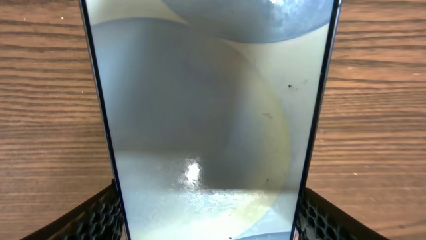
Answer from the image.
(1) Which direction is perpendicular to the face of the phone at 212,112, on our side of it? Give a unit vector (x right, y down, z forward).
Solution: x=0.00, y=0.34, z=-0.94
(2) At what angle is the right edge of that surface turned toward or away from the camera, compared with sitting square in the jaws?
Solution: 0°
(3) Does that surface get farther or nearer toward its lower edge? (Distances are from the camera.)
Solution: farther
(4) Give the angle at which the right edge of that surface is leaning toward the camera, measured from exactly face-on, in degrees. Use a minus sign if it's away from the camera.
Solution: 0
